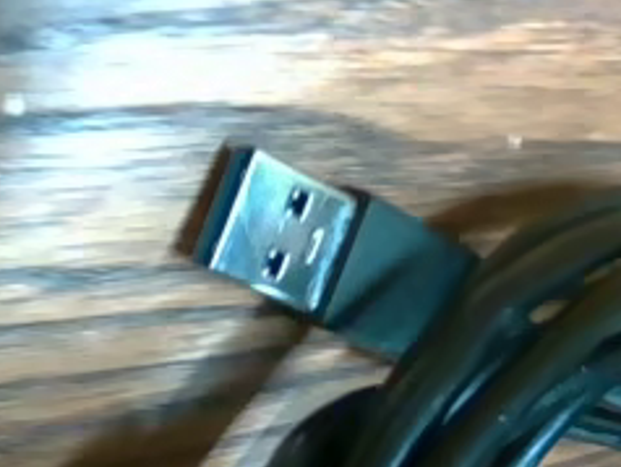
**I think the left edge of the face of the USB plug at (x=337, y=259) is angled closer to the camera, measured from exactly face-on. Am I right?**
yes

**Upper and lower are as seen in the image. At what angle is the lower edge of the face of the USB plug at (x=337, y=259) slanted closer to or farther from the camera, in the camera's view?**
18 degrees farther

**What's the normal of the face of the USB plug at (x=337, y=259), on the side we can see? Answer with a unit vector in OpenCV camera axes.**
[0.47, 0.24, -0.85]

